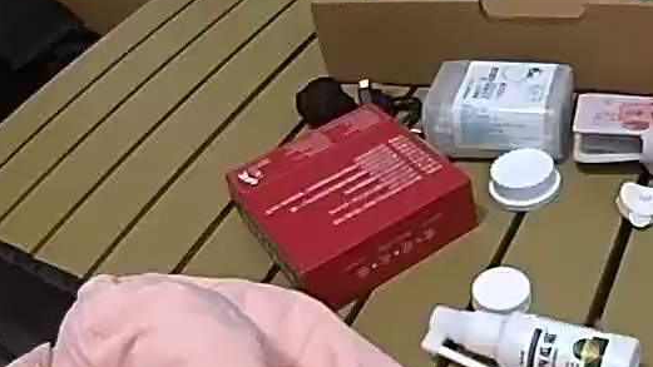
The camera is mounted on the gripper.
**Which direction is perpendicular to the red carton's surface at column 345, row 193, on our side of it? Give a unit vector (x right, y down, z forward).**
[-0.21, -0.75, -0.63]

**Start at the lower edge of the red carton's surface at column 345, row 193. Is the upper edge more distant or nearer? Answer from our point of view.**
More distant.

